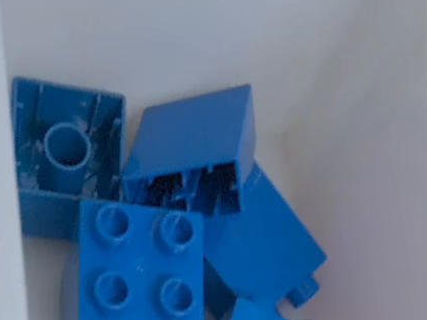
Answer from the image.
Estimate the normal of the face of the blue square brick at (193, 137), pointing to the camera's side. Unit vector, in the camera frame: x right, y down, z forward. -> (-0.16, -0.82, -0.55)
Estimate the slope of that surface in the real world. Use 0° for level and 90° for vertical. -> 32 degrees
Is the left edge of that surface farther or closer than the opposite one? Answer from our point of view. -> farther
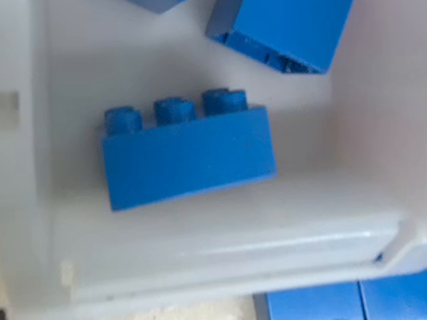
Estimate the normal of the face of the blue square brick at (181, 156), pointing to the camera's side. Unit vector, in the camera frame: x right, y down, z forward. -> (0.24, 0.17, -0.96)
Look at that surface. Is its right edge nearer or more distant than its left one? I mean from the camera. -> more distant
